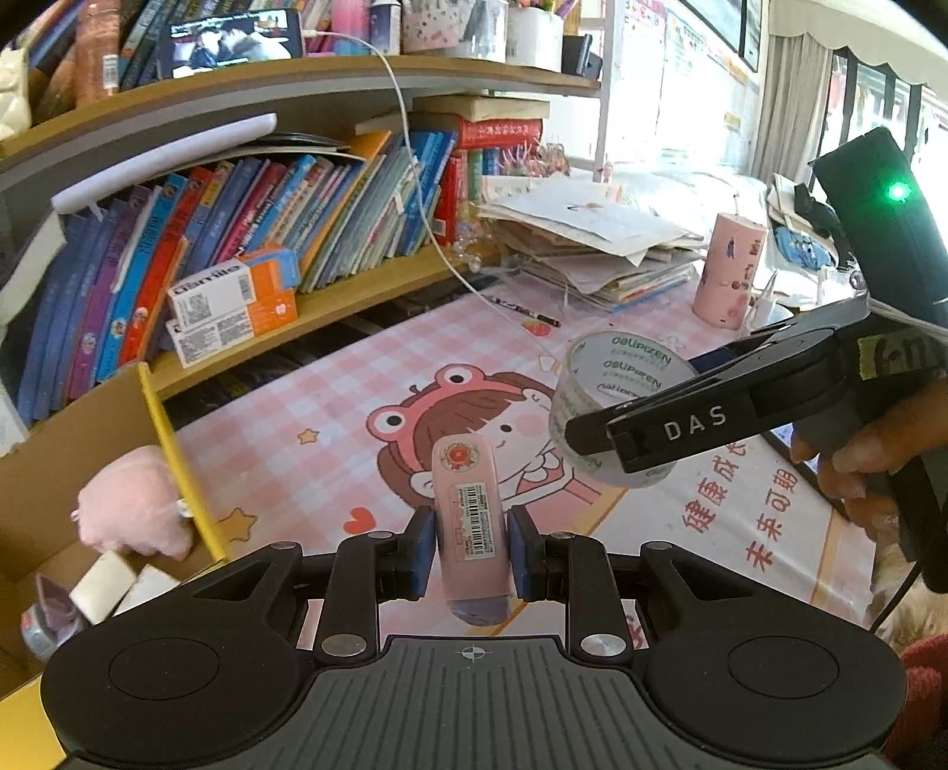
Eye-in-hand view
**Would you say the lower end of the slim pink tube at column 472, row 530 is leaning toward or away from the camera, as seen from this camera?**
toward the camera

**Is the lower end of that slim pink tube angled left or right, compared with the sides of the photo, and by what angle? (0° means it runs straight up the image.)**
right by 10°

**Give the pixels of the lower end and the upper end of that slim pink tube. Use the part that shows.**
column 488, row 626 and column 456, row 434

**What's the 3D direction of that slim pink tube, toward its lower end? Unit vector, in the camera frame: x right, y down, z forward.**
(0.16, 0.79, -0.60)

